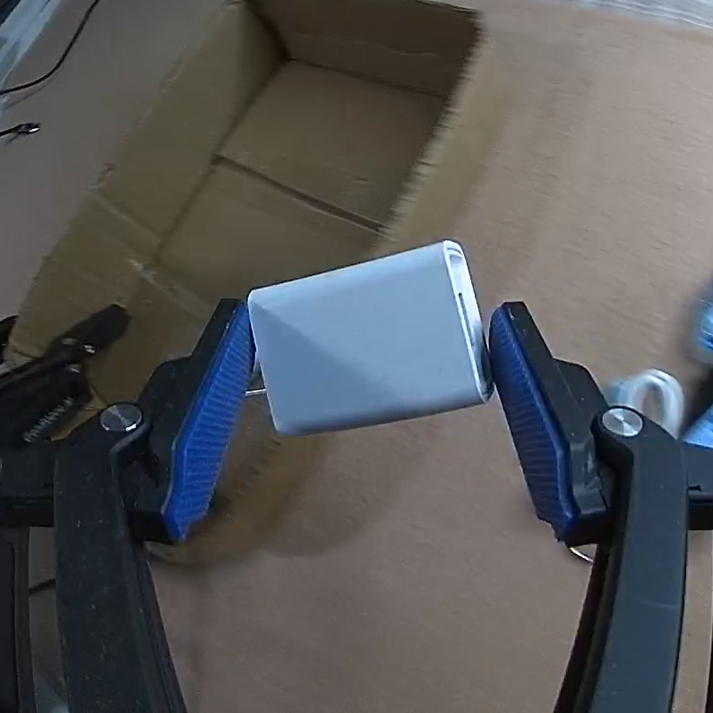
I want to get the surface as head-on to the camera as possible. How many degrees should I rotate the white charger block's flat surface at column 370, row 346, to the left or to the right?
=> Turn it 12° right.
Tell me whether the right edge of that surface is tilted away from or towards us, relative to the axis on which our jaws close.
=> Towards.
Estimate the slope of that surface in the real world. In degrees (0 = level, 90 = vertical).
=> 17°.
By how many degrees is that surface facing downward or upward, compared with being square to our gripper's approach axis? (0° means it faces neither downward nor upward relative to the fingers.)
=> 31° up.
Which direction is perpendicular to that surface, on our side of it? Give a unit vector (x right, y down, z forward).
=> (-0.22, 0.05, -0.97)
